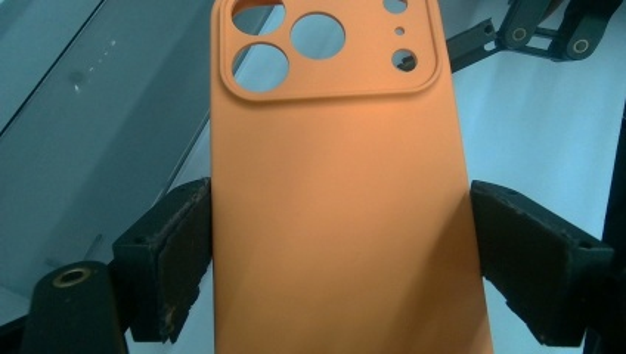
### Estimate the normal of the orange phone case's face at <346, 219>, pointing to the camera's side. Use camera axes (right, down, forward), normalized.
(0.02, -0.15, -0.99)

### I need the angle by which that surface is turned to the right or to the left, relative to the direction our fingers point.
1 deg to the right

